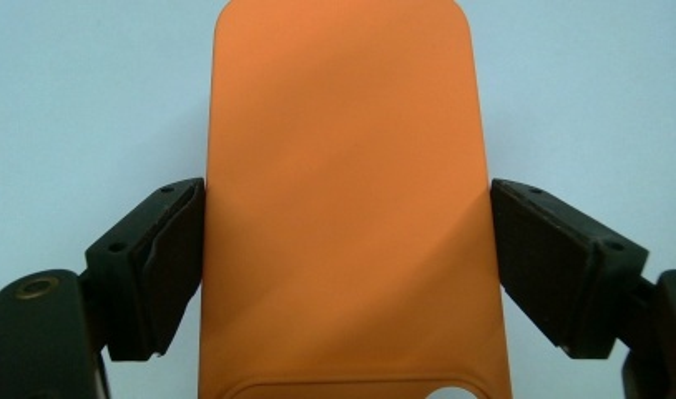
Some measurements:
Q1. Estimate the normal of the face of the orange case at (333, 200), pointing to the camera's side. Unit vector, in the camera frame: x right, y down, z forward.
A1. [0.07, -0.18, -0.98]

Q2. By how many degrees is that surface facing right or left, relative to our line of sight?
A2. 3° right

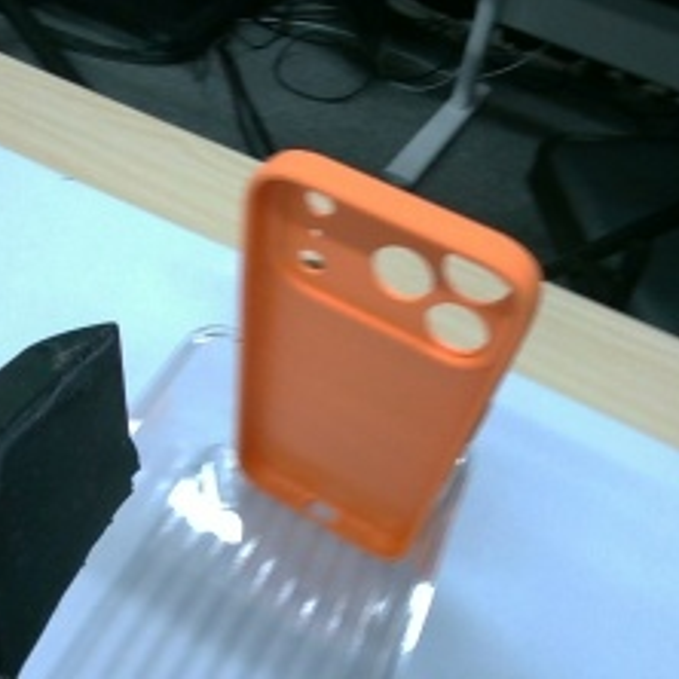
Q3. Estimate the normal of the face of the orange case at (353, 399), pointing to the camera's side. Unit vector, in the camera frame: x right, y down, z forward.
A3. [-0.45, 0.62, -0.64]

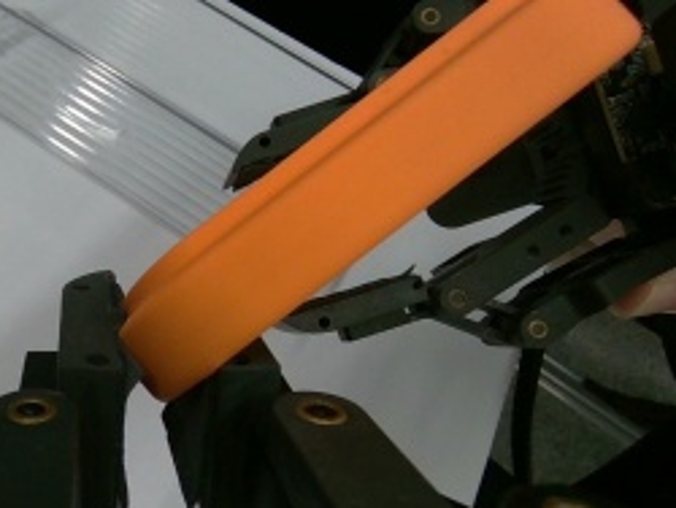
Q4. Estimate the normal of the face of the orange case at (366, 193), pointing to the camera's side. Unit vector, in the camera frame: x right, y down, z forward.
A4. [0.29, 0.05, -0.96]

